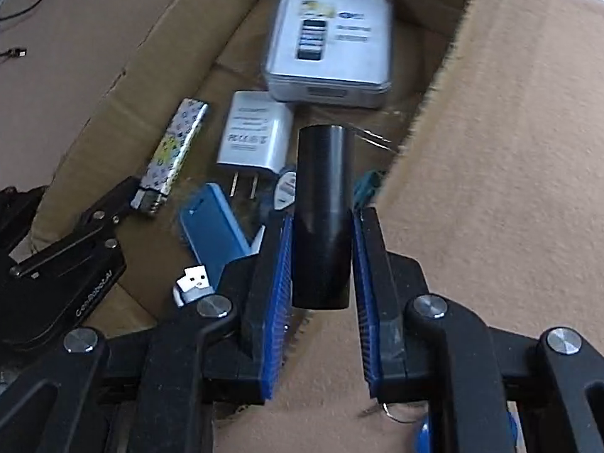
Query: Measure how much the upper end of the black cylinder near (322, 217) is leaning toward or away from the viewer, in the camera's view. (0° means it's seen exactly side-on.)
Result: 4° toward
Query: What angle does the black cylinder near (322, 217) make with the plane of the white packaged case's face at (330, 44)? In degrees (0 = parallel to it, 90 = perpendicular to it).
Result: 18°
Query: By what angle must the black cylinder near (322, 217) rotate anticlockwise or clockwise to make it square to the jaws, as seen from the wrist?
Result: 0°
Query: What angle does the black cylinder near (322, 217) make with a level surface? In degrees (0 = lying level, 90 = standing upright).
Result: 15°
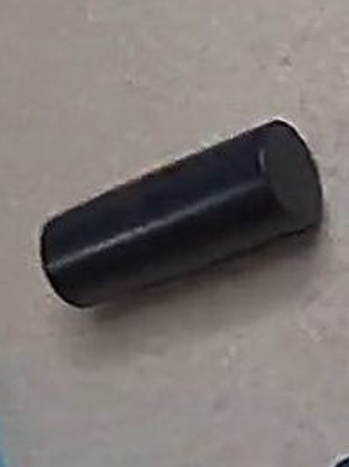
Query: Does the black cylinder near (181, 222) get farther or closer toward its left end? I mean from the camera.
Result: farther
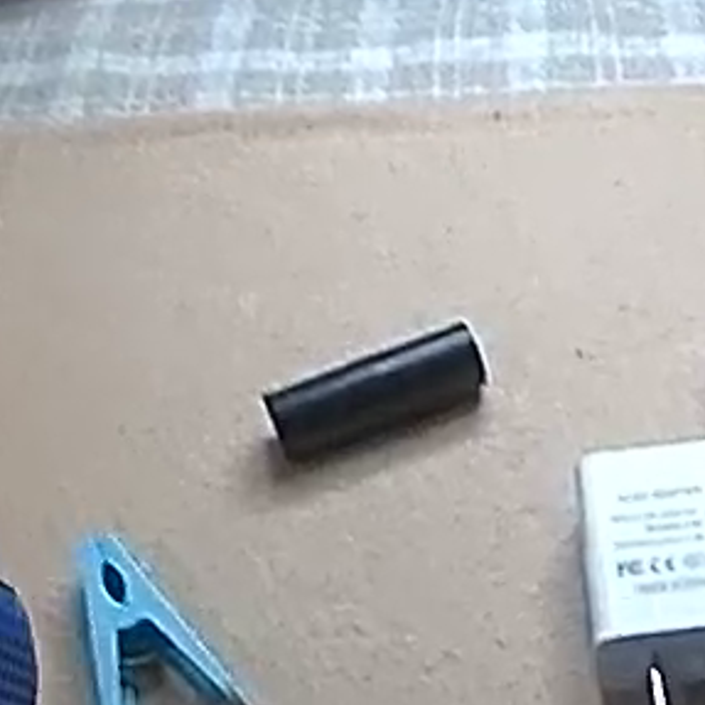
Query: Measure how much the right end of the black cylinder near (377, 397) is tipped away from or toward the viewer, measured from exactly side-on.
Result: 6° away
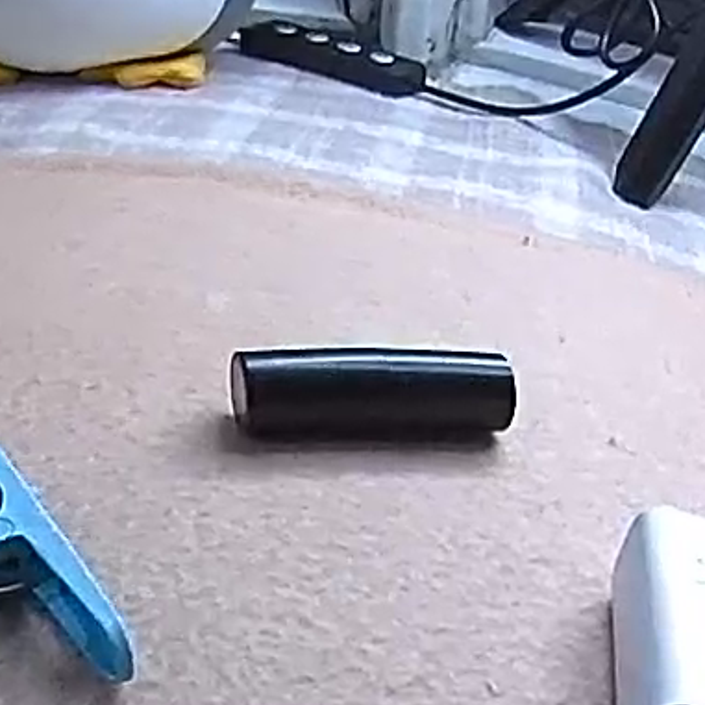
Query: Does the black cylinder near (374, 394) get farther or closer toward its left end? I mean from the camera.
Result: closer
